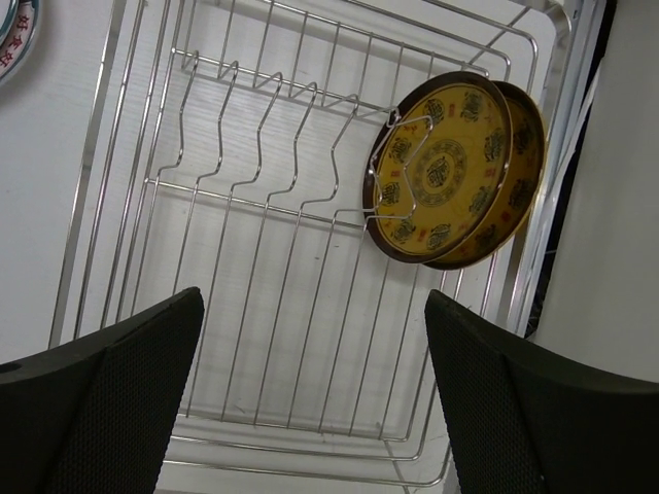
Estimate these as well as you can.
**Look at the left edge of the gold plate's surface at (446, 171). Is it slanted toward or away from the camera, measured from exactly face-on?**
Away from the camera.

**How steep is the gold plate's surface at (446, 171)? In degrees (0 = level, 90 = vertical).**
68 degrees.

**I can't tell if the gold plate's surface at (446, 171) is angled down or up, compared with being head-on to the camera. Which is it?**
Up.

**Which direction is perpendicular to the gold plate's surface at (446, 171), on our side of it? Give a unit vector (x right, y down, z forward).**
(-0.82, -0.16, -0.55)

